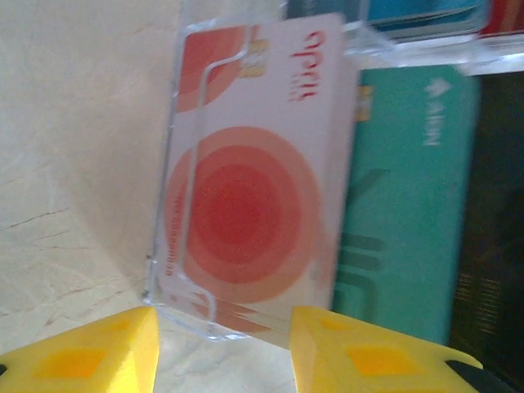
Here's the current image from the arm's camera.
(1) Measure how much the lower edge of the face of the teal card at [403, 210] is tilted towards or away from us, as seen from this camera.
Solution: 1° towards
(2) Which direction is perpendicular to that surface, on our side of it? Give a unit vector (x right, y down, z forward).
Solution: [-0.36, -0.05, -0.93]
